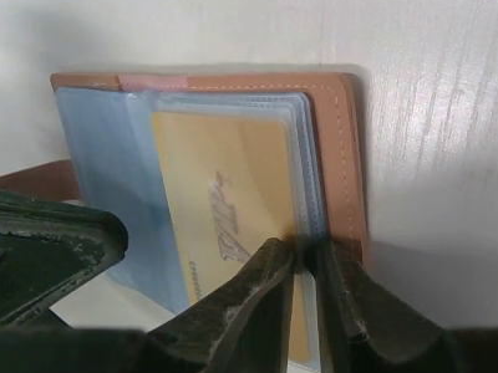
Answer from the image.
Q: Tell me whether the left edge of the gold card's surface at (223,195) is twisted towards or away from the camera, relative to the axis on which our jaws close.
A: Away
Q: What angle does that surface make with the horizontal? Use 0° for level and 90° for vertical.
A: 2 degrees
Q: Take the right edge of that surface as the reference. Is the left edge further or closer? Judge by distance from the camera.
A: Further
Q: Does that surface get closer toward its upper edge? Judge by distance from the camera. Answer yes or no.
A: Yes
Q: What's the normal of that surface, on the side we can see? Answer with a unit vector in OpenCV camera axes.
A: [-0.67, 0.34, -0.66]
